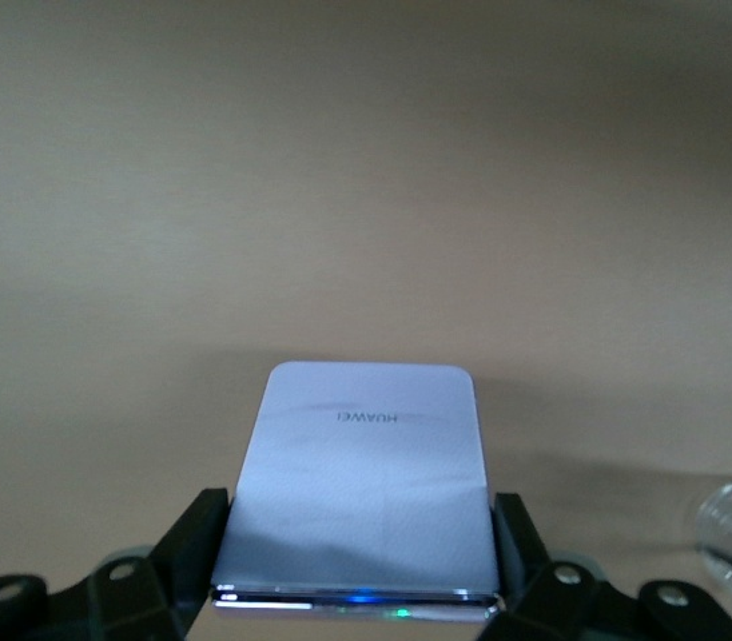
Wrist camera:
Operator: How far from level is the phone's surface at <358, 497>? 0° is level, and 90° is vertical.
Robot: 54°
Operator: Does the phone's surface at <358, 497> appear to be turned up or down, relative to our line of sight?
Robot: up
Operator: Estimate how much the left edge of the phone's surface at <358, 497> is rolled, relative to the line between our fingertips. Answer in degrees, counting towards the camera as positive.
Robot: 2
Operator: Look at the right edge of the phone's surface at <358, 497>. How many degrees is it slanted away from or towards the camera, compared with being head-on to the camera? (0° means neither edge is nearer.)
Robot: 2° towards
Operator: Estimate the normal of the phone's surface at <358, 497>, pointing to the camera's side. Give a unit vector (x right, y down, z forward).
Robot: x=-0.02, y=-0.79, z=-0.62
